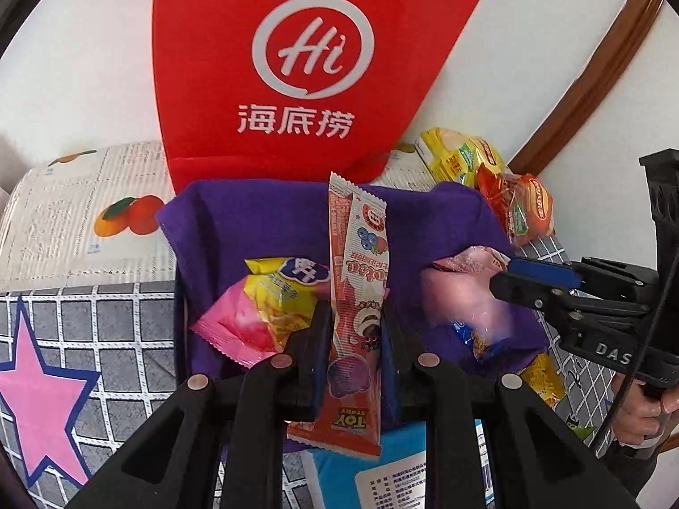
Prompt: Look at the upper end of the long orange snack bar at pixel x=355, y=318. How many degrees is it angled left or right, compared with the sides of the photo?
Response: Right by 2°

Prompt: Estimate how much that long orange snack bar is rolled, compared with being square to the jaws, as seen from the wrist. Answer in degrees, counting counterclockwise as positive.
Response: -2

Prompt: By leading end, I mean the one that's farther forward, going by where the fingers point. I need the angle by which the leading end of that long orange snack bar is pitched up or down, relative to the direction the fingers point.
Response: Up by 54°

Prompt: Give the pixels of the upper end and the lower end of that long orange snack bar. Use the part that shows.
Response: x=358, y=174 and x=351, y=459

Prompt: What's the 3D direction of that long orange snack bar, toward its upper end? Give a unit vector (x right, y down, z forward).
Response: x=0.04, y=-0.95, z=0.30

